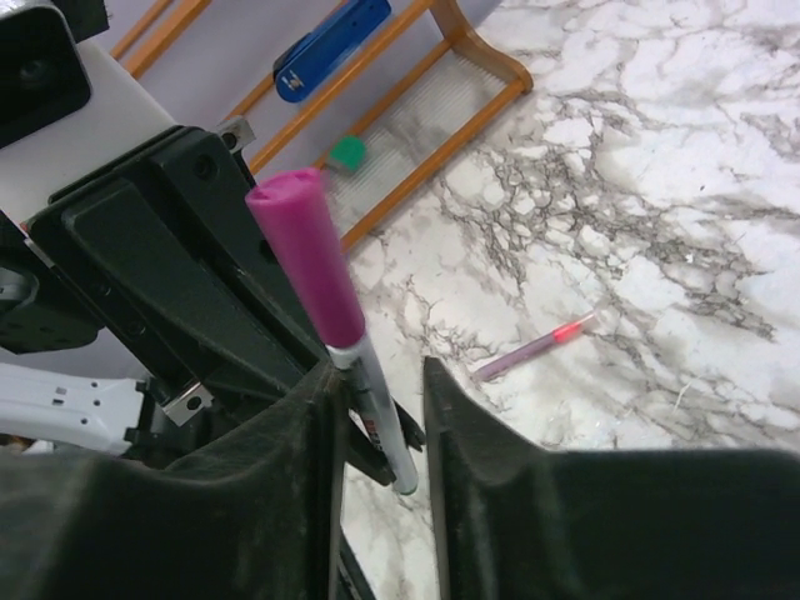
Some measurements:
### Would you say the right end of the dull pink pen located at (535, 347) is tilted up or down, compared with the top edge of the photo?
Up

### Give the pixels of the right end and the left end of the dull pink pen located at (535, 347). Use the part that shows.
(597, 316) and (476, 377)

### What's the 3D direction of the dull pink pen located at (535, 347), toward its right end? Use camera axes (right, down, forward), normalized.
x=0.84, y=-0.47, z=-0.26

